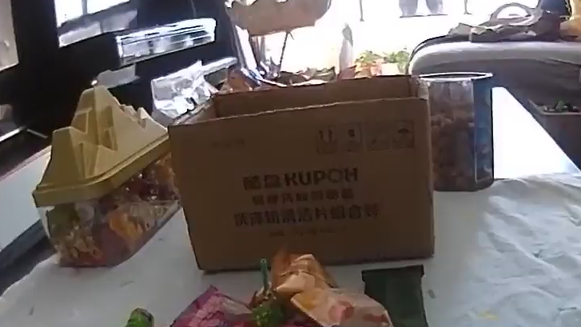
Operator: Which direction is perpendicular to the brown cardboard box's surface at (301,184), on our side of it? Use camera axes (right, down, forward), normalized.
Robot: x=-0.18, y=0.33, z=-0.93
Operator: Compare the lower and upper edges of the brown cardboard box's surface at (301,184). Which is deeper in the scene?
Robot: The lower edge
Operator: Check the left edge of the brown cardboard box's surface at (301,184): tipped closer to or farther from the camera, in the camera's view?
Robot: Farther
